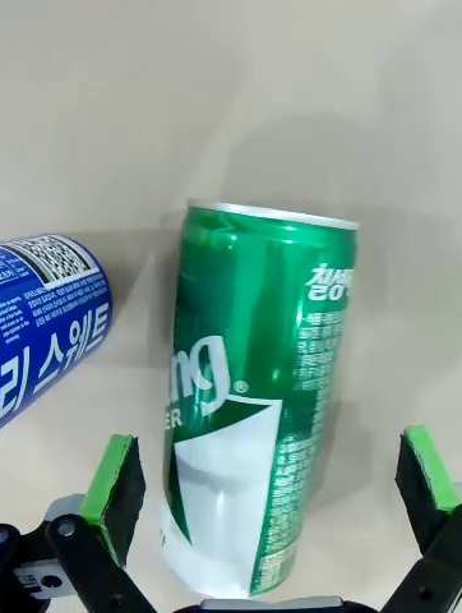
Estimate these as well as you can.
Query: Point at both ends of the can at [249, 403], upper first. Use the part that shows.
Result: [274, 209] and [224, 597]
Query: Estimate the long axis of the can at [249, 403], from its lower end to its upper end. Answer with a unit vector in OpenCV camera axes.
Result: (0.11, -0.97, -0.22)
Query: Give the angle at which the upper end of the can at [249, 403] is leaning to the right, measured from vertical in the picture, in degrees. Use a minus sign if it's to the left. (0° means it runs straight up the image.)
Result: 7
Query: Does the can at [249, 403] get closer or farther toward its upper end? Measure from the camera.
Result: Closer.
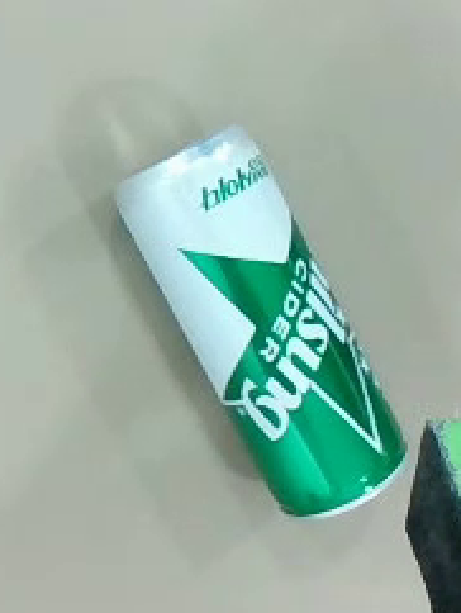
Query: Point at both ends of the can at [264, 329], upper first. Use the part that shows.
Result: [172, 154] and [356, 505]
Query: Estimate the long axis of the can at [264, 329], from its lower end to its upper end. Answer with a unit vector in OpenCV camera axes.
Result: (-0.46, -0.87, -0.16)
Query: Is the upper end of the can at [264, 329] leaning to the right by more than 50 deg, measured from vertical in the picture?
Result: No.
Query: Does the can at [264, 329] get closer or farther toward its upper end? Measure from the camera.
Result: Closer.
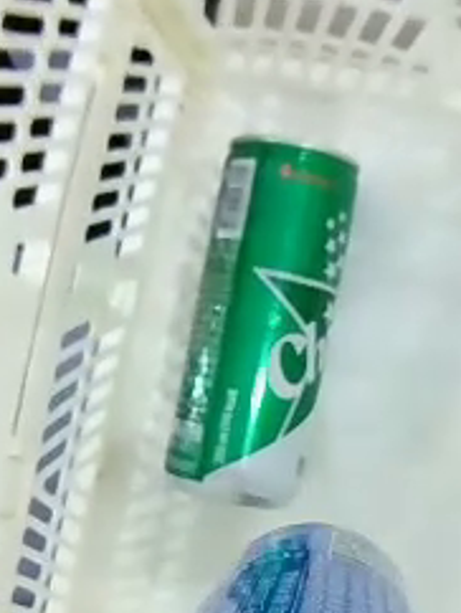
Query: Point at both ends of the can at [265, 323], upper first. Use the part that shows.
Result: [303, 145] and [229, 500]
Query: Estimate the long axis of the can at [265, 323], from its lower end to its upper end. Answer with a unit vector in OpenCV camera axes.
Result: (0.20, -0.98, 0.09)
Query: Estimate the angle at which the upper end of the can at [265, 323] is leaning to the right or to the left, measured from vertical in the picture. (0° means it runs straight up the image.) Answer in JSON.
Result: {"direction": "right", "degrees": 12}
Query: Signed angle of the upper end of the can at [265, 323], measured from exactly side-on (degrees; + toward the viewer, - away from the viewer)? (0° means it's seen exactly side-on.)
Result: -5
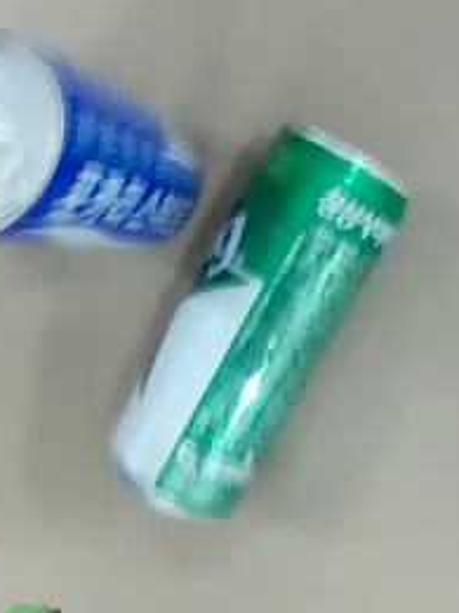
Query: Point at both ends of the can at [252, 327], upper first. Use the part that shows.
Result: [353, 150] and [153, 505]
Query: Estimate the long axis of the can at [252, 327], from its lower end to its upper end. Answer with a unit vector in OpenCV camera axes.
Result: (0.48, -0.86, -0.14)
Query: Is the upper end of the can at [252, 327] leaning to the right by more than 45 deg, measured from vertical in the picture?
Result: No.
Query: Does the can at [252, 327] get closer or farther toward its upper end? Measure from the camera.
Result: Closer.
